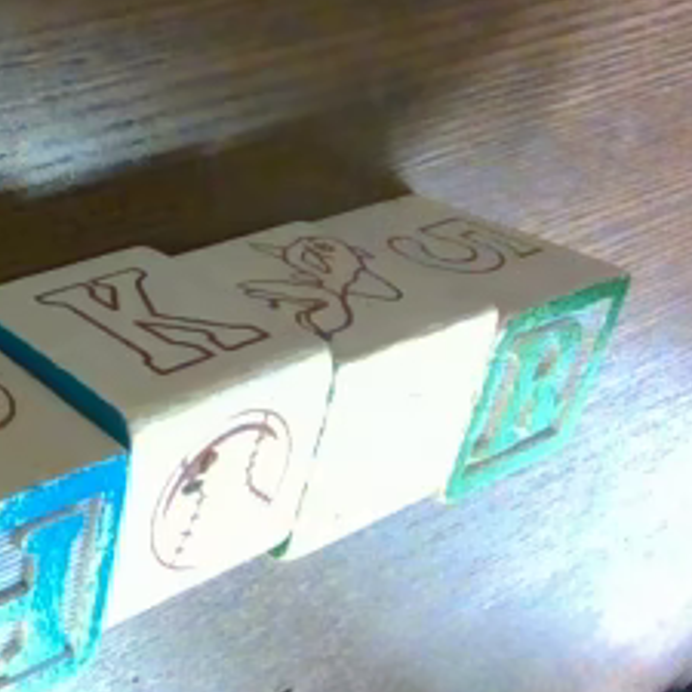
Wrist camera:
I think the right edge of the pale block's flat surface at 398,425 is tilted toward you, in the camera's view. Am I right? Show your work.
Normal (right, down, forward): (0.78, 0.42, -0.46)
Result: No
